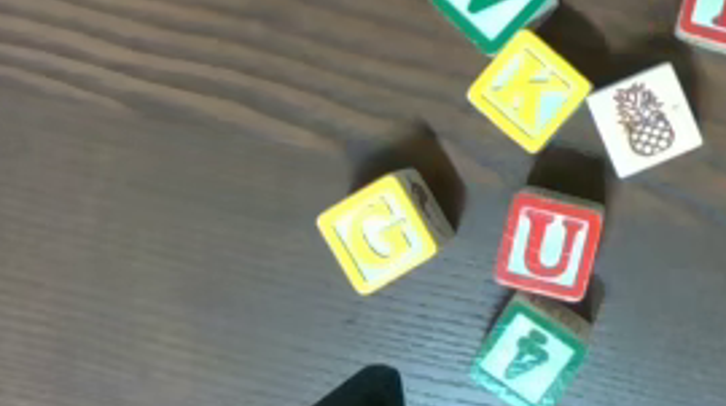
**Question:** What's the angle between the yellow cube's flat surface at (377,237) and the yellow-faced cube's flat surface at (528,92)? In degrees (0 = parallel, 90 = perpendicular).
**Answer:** 1 degree

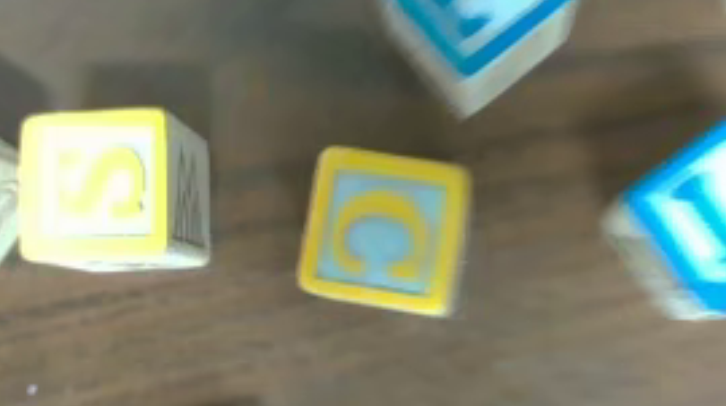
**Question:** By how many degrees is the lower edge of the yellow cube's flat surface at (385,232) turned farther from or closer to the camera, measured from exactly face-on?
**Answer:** 7 degrees closer to the camera

